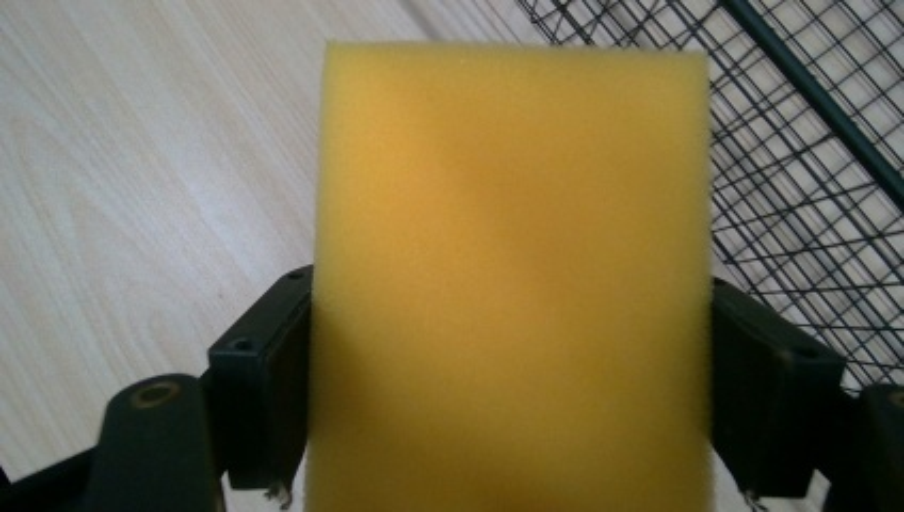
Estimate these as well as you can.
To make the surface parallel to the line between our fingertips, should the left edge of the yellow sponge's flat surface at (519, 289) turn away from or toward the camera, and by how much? 0°.
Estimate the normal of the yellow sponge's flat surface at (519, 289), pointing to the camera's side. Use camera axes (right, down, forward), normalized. x=0.01, y=-0.02, z=-1.00
